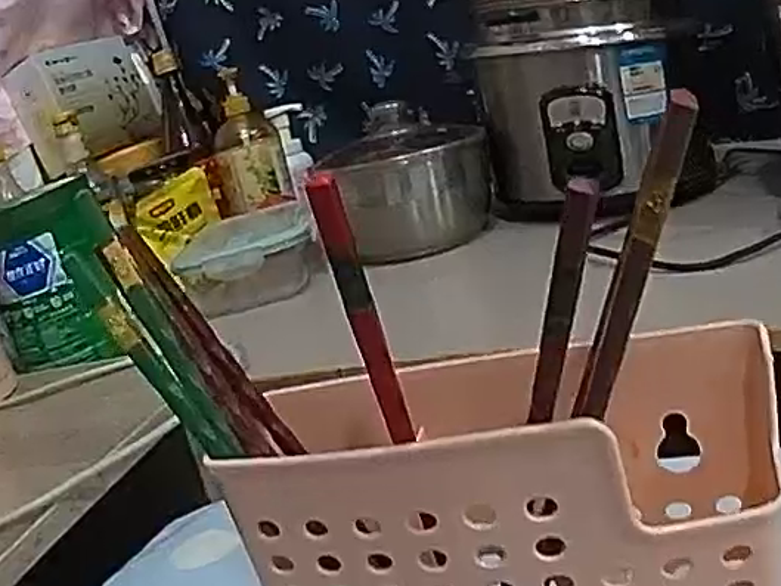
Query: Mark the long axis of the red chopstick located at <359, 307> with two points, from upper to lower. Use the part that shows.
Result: <315, 170> and <405, 444>
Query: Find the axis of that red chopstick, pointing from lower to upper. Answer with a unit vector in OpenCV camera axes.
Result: x=-0.25, y=-0.82, z=-0.52
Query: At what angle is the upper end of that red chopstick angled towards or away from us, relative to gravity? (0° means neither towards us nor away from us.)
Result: 16° towards us
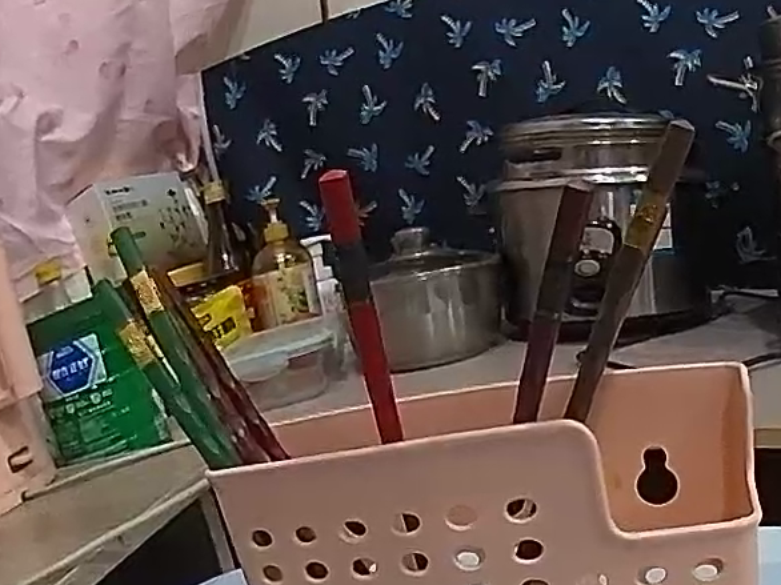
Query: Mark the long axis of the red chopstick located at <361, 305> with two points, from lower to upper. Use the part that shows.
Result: <392, 442> and <333, 168>
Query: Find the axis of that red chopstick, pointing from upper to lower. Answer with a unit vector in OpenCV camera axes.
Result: x=0.20, y=0.92, z=0.34
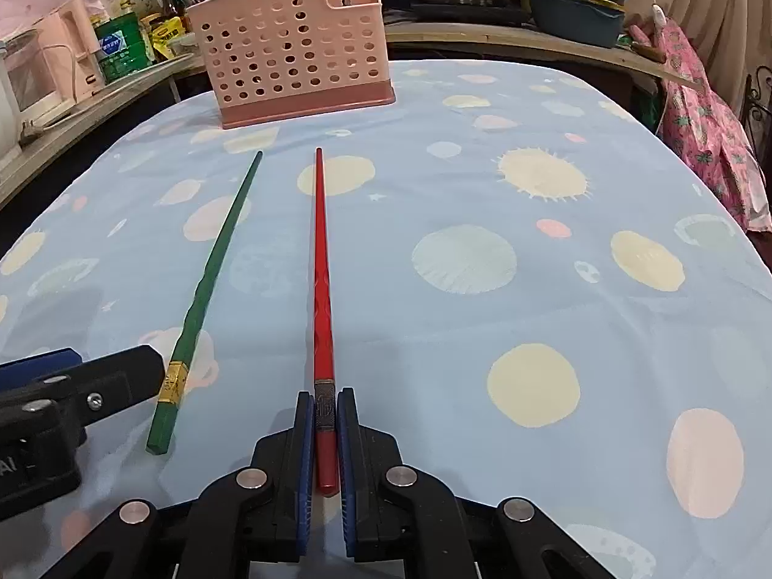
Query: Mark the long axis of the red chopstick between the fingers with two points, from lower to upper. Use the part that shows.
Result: <327, 495> and <318, 148>
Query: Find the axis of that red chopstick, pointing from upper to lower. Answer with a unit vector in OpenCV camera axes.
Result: x=0.14, y=0.69, z=-0.71
